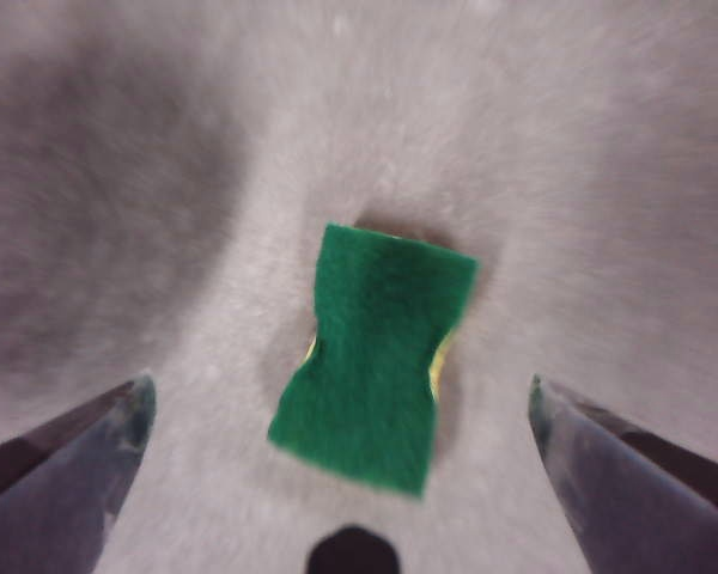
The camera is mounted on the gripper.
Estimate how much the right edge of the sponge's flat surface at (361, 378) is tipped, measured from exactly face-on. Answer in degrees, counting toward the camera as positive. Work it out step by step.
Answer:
Normal (right, down, forward): [-0.11, -0.13, -0.99]
Result: 6
